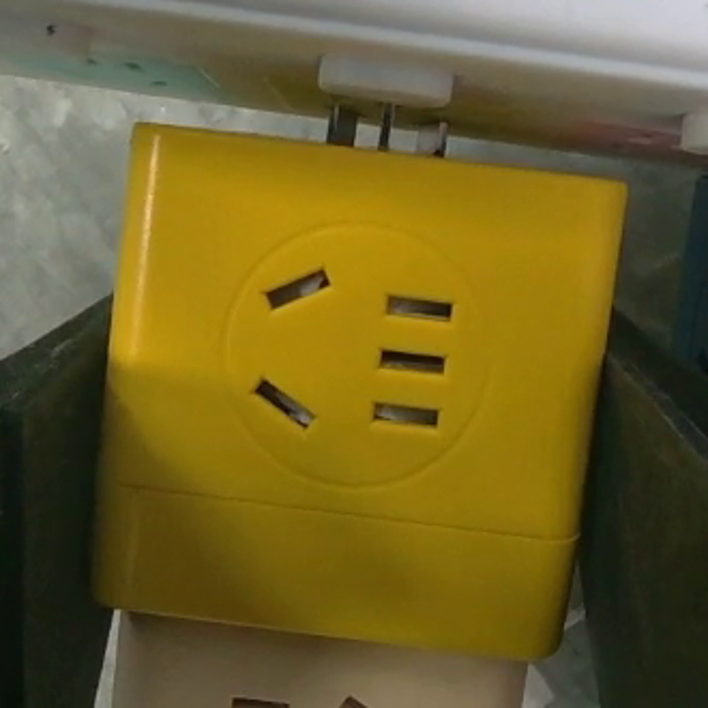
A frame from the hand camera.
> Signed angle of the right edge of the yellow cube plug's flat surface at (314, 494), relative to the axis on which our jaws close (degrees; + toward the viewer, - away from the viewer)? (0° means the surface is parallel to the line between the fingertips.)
1
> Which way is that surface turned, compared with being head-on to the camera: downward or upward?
Down.
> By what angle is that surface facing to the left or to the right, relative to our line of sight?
6° left.
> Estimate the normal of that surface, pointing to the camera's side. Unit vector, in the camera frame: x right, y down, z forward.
(-0.06, 0.20, -0.98)
